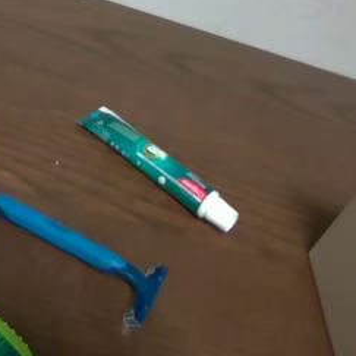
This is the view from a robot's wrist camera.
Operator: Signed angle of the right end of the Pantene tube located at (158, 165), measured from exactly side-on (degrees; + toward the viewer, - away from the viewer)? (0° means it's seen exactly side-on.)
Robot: 21
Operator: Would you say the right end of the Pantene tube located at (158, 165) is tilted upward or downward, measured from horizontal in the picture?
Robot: Down.
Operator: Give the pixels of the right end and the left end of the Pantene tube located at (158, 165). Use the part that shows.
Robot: (233, 224) and (87, 109)
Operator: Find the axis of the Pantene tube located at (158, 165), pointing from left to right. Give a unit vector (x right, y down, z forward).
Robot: [0.75, 0.59, -0.30]
